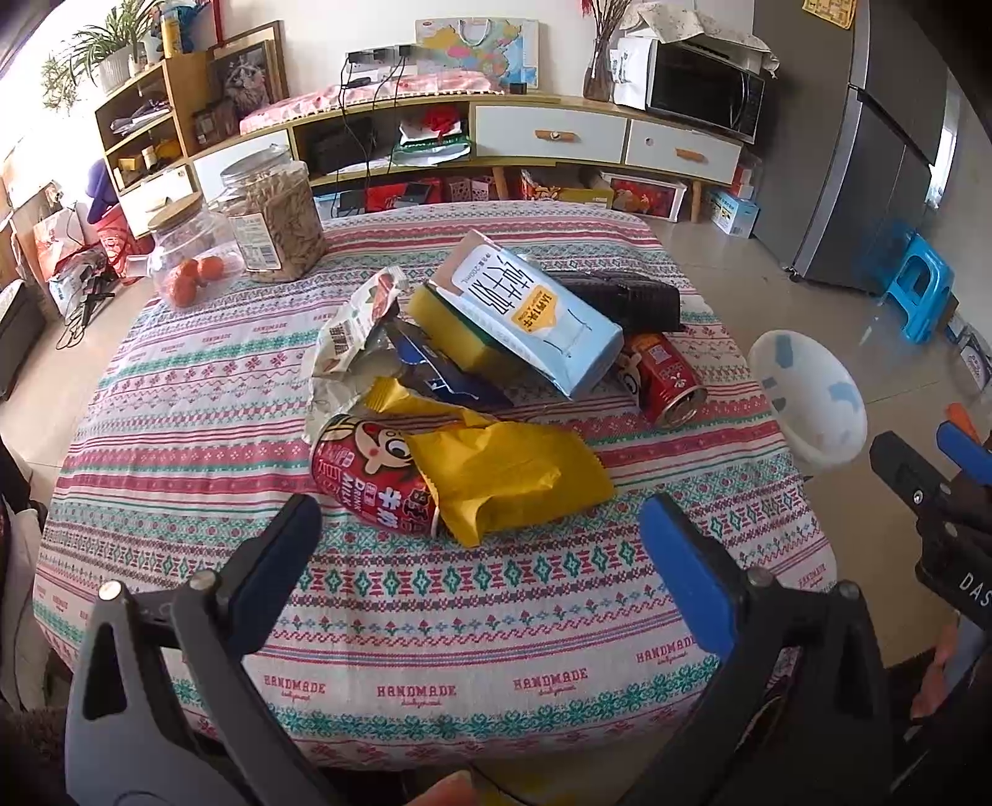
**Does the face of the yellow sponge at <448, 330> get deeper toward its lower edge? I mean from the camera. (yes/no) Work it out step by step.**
Normal (right, down, forward): [-0.53, -0.11, -0.84]
Result: no

